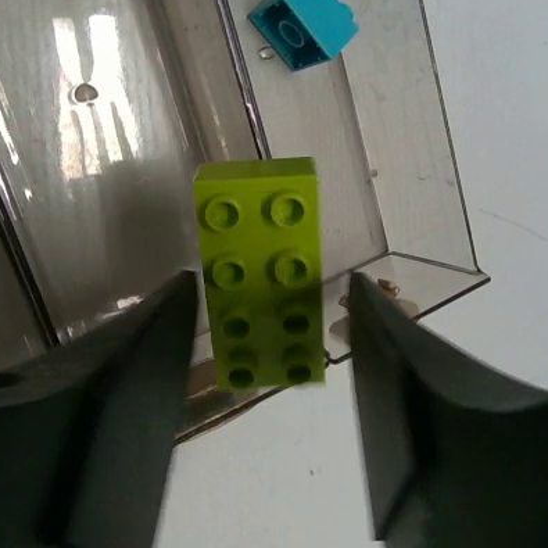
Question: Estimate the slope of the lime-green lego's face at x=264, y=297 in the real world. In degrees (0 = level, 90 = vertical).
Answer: 26 deg.

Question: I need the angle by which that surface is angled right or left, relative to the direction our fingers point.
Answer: Right by 5 deg.

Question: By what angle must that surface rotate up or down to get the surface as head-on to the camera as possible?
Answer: Turn it up by 27 deg.

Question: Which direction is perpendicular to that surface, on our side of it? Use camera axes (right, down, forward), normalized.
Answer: x=0.03, y=0.42, z=-0.91

